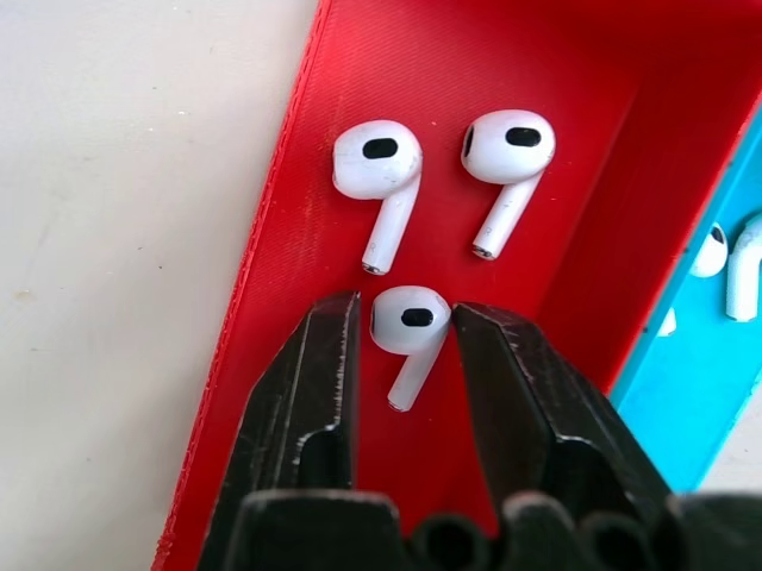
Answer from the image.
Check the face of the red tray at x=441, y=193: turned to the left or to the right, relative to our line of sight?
right
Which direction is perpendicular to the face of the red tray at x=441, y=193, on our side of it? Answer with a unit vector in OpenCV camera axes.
[0.15, 0.29, -0.94]
